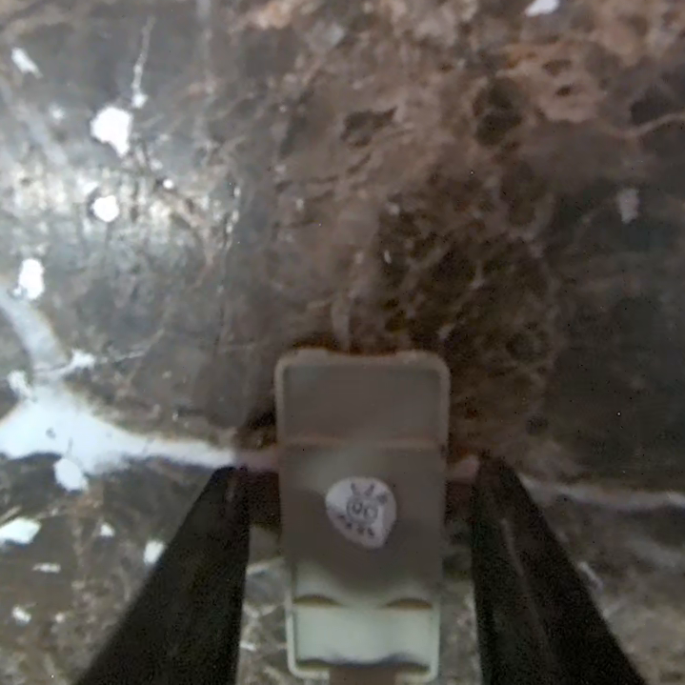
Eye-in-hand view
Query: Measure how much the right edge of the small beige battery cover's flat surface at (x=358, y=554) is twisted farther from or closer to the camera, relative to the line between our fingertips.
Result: 3° closer to the camera
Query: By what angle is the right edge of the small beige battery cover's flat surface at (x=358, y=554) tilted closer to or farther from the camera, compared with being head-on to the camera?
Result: 4° closer to the camera
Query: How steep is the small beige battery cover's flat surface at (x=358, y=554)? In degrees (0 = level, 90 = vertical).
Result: 1°
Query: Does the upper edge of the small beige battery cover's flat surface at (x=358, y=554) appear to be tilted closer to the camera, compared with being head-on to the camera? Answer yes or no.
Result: yes
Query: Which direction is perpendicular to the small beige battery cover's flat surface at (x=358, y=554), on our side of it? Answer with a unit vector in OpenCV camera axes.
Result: x=-0.06, y=0.53, z=-0.84
